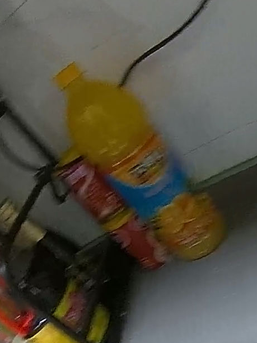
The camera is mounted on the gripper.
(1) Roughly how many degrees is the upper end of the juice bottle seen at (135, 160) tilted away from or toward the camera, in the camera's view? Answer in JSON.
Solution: {"direction": "toward", "degrees": 14}
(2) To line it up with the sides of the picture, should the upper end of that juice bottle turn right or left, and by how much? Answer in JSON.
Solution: {"turn": "right", "degrees": 38}
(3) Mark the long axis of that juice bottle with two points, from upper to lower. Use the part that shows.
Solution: (65, 67) and (209, 253)
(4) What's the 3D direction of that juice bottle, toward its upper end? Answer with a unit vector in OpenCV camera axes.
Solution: (-0.62, -0.75, -0.23)
